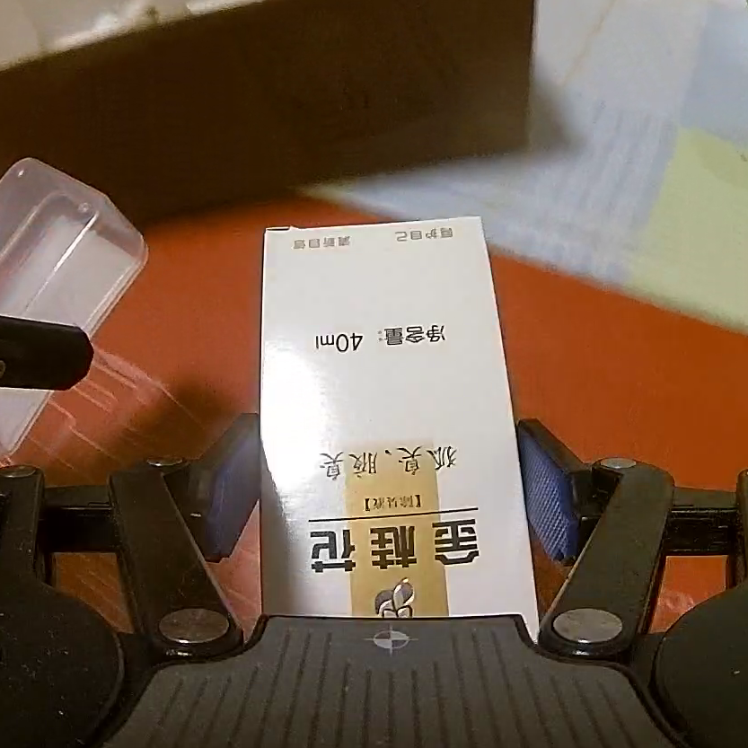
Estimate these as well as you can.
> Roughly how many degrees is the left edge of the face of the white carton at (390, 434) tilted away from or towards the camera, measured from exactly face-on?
2 degrees away
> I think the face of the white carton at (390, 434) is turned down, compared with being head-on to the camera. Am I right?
No
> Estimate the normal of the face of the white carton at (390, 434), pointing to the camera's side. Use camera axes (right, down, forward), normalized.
x=-0.06, y=-0.38, z=-0.92
